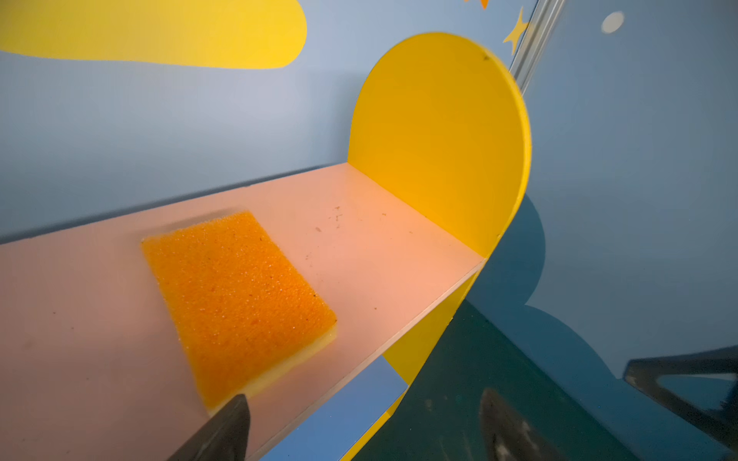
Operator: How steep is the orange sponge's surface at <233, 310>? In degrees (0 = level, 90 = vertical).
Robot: 1°.
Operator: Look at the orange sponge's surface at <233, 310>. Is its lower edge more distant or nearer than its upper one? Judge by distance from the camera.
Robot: Nearer.
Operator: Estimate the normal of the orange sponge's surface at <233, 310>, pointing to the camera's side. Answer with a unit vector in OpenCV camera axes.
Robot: [0.19, -0.77, -0.61]
